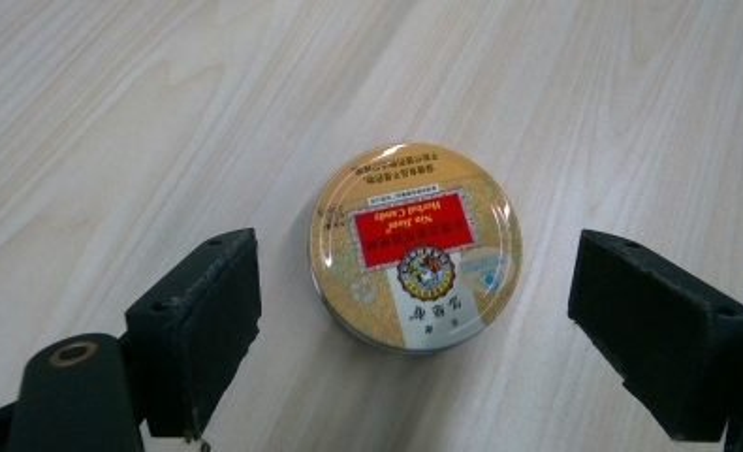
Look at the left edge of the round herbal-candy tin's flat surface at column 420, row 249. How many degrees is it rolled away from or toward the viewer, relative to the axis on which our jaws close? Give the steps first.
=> Normal (right, down, forward): x=0.05, y=-0.32, z=-0.95
Line between the fingertips: x=1.00, y=0.00, z=-0.02
Result: 4 deg toward
